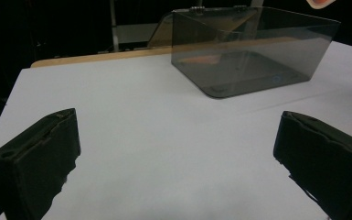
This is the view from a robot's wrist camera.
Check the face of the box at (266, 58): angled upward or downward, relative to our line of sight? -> Downward
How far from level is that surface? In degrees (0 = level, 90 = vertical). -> 89 degrees
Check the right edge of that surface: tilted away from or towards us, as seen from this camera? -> Away from us
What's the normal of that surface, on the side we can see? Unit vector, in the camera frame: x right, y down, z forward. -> x=0.42, y=0.56, z=-0.71
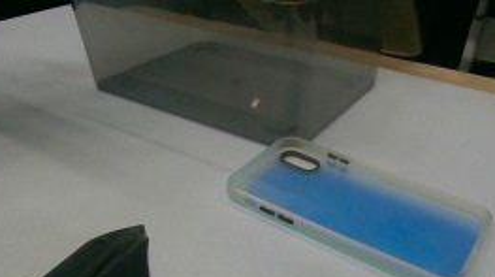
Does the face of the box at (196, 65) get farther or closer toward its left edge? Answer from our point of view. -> Farther
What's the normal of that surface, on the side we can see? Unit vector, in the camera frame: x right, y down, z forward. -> x=-0.58, y=0.41, z=-0.70
